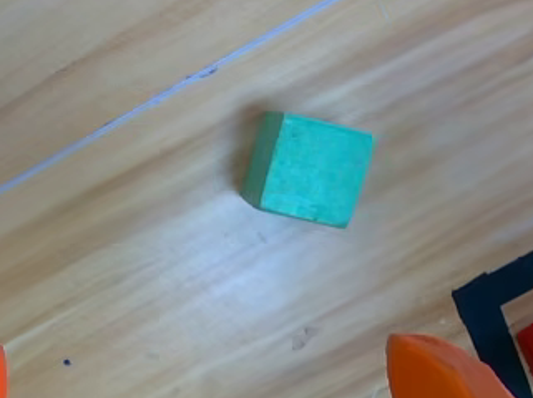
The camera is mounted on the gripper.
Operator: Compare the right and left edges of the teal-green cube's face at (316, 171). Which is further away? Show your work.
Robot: Normal (right, down, forward): (0.21, 0.14, -0.97)
Result: Right.
